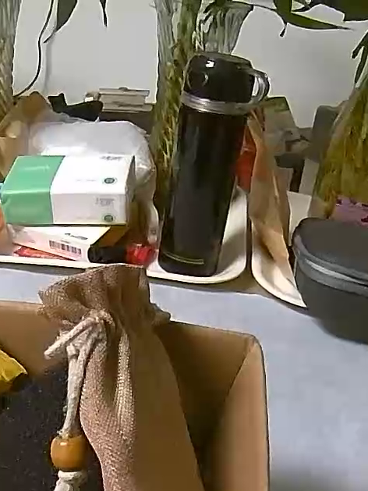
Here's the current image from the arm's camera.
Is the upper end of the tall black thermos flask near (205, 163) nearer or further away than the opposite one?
nearer
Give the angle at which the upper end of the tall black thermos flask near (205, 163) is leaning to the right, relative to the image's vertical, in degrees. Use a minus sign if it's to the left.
8
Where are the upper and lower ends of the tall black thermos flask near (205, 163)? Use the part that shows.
(221, 52) and (190, 276)
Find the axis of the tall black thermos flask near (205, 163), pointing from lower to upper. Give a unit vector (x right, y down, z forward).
[0.11, -0.87, -0.48]
